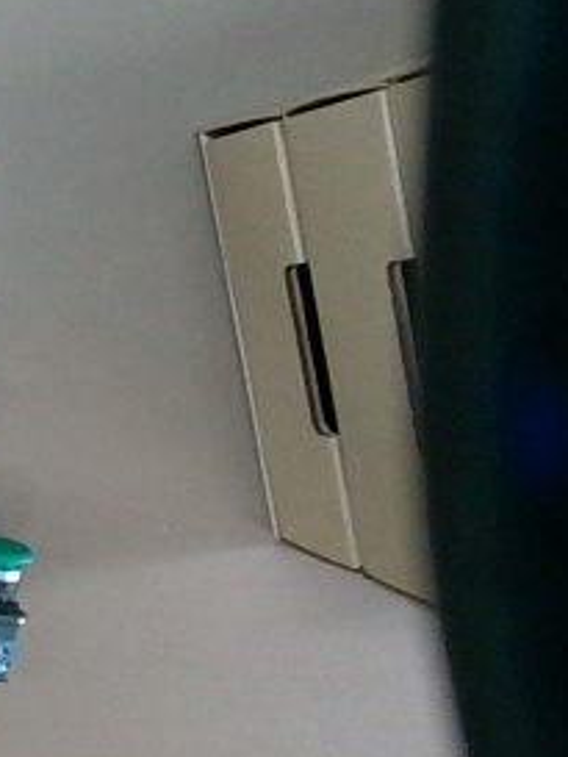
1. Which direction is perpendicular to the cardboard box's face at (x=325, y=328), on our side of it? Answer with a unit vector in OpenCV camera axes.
x=-0.86, y=0.23, z=-0.45
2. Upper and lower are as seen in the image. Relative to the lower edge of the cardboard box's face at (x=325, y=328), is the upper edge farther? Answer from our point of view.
no
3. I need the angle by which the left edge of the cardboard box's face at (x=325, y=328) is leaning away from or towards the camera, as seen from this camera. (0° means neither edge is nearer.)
away by 60°
